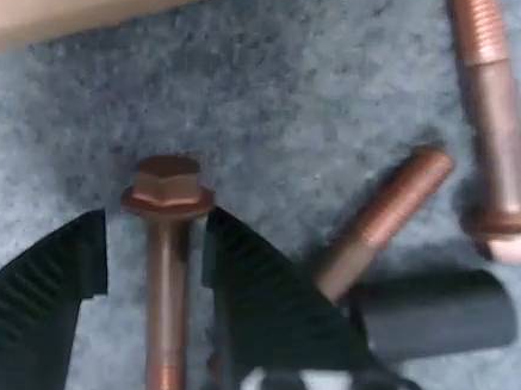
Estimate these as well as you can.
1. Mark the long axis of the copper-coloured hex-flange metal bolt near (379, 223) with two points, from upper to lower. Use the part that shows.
(442, 150) and (320, 292)
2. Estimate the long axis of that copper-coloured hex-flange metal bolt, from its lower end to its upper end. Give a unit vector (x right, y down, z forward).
(0.64, -0.77, 0.02)
